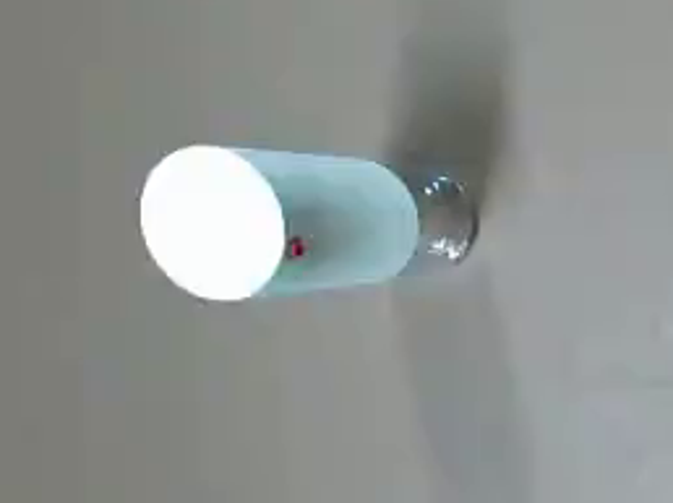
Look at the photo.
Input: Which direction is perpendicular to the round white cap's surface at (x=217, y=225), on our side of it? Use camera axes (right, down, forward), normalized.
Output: (-0.43, 0.04, -0.90)
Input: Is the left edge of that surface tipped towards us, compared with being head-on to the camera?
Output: no
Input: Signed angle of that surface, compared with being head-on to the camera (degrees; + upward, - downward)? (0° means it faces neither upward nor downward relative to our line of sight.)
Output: -2
